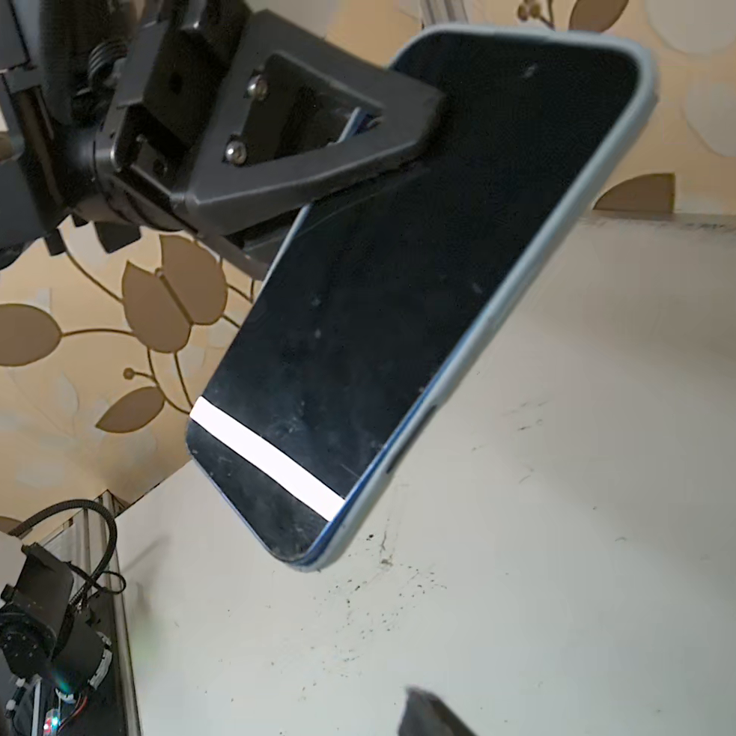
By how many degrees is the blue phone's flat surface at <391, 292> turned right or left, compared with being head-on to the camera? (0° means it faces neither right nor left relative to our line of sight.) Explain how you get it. Normal (right, down, forward): (-0.38, -0.25, -0.89)
Result: Left by 22 deg.
